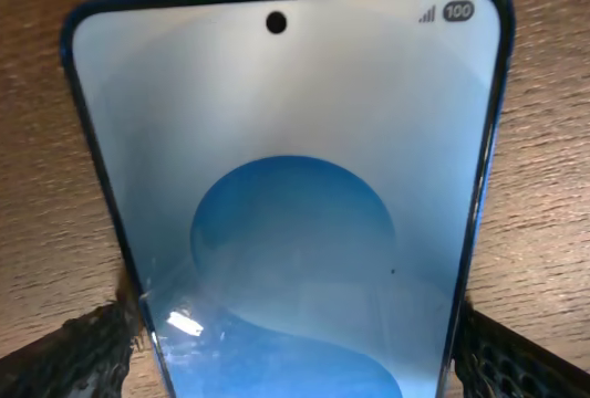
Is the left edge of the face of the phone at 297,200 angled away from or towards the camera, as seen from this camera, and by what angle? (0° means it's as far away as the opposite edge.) Away by 1 degree
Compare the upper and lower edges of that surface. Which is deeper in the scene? Lower
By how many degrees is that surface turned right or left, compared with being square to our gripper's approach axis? 0 degrees
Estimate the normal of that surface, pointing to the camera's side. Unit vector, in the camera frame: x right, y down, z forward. (-0.02, 0.41, -0.91)
